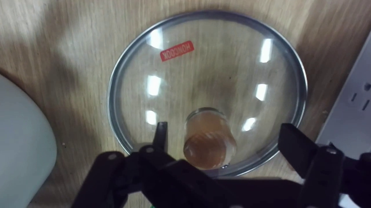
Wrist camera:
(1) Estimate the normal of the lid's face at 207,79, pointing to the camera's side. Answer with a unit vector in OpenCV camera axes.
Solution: (-0.05, 0.44, -0.90)
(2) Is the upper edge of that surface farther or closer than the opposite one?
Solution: closer
